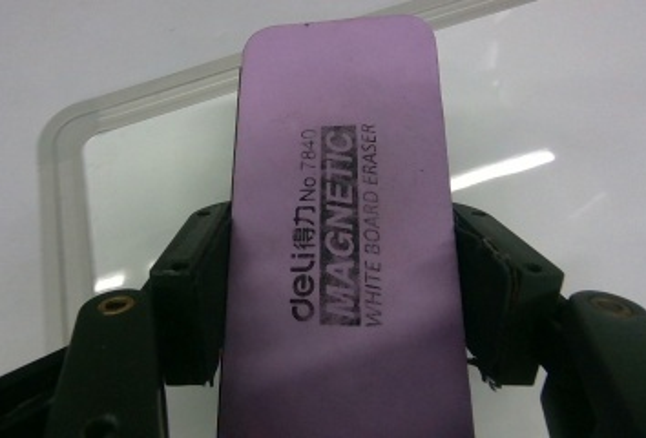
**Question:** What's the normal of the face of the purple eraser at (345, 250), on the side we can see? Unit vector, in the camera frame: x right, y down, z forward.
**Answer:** (-0.06, -0.23, -0.97)

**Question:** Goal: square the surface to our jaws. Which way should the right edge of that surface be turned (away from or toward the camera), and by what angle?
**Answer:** Turn it 7 deg away from the camera

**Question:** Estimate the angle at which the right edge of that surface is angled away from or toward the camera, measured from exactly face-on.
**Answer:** 0 deg

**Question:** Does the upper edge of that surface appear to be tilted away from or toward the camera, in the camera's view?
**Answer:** Away

